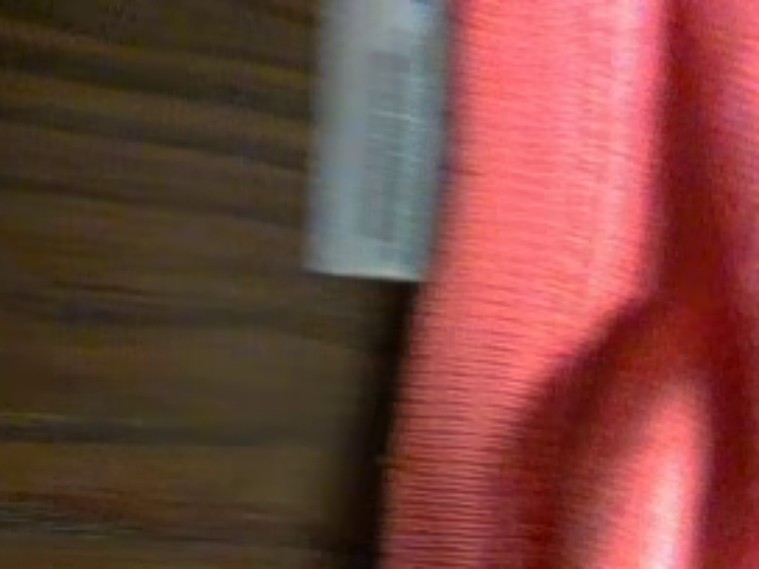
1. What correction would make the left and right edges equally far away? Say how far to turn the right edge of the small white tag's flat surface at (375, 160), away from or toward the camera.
Turn it toward the camera by 27°.
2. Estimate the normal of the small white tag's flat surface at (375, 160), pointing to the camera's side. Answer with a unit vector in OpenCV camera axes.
(0.45, 0.01, -0.89)
